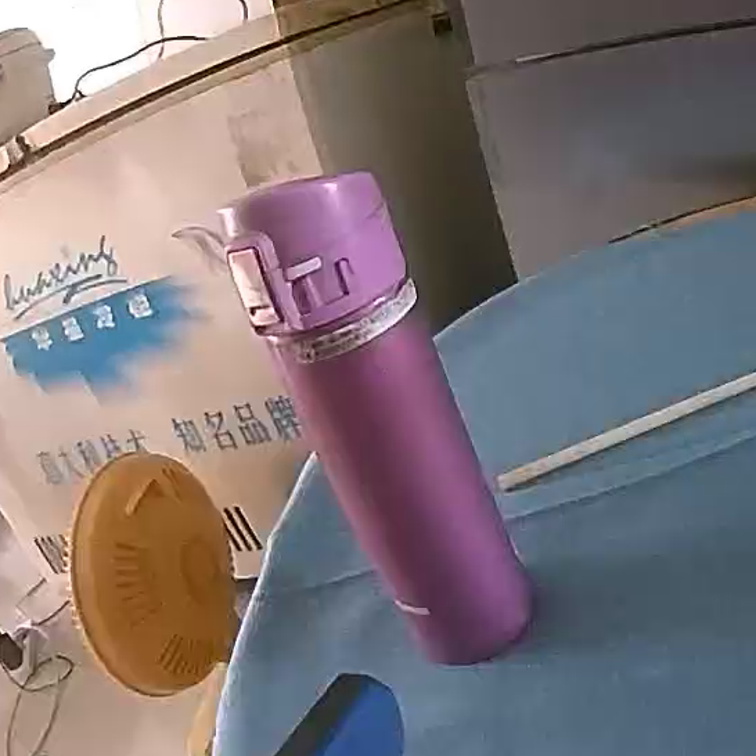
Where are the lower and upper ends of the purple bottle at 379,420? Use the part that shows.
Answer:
497,656 and 282,176
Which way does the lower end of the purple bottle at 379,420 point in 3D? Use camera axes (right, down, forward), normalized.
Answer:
x=0.36, y=0.81, z=0.47
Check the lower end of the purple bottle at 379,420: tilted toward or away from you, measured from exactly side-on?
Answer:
Away from me.
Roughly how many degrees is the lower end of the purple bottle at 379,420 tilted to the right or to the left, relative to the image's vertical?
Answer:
To the right by 24°.
